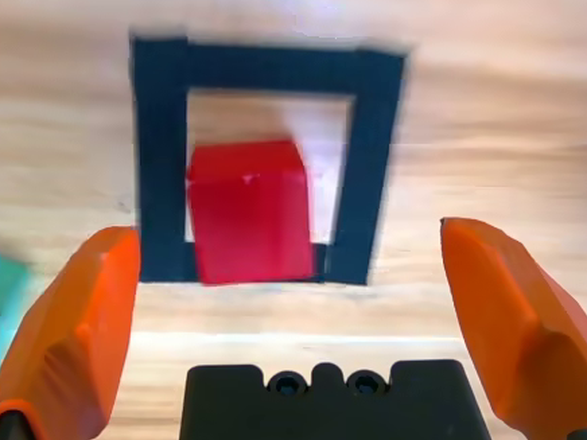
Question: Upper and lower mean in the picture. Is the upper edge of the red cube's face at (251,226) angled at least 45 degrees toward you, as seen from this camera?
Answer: No

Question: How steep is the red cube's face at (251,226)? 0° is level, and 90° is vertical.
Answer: 1 degree

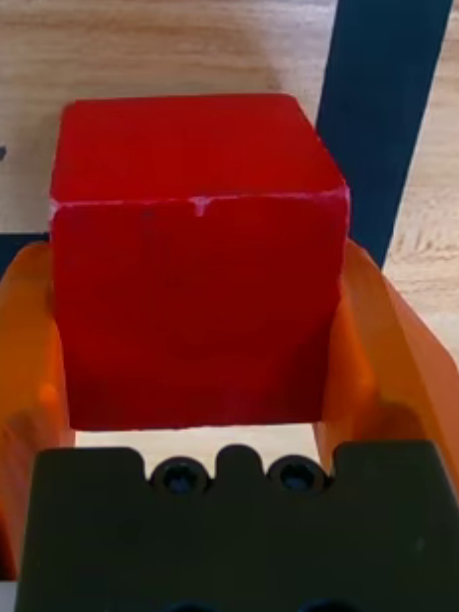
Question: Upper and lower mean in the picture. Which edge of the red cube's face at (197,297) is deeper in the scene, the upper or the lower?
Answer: The lower edge

